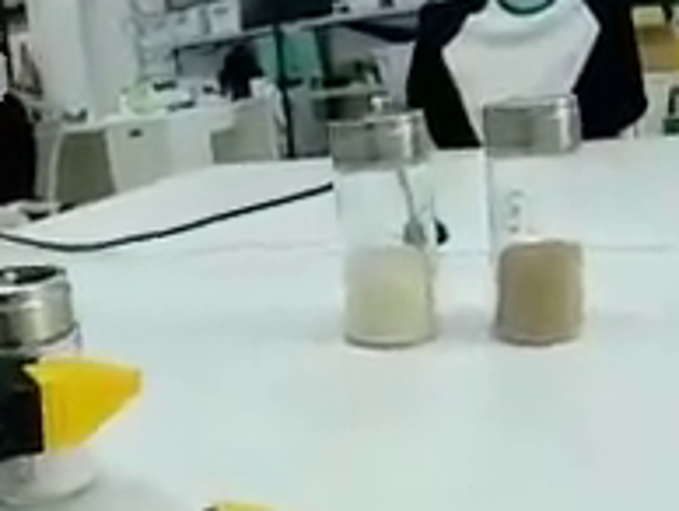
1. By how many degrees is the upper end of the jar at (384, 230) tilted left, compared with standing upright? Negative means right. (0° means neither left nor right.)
1
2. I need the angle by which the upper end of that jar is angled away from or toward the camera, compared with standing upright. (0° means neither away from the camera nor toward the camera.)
Away by 1 degree
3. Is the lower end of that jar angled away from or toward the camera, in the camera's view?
Away
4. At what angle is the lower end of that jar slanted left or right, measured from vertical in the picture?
Right by 5 degrees
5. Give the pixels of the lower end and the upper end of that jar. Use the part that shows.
(391, 346) and (372, 115)
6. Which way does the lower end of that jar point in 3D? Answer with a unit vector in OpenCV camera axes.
x=0.09, y=0.97, z=0.23
